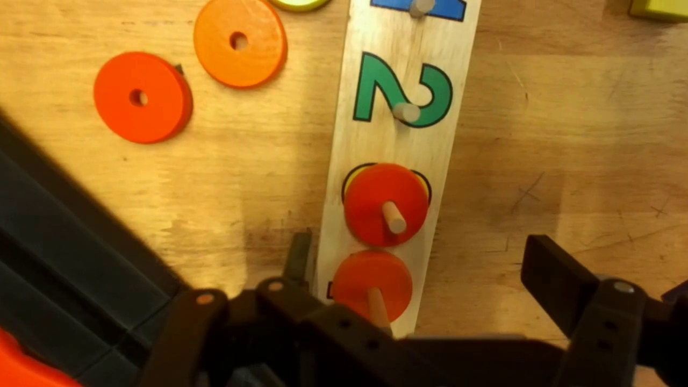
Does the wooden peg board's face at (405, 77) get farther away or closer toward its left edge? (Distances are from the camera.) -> Closer.
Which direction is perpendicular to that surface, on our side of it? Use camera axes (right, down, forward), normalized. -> (0.08, 0.26, -0.96)
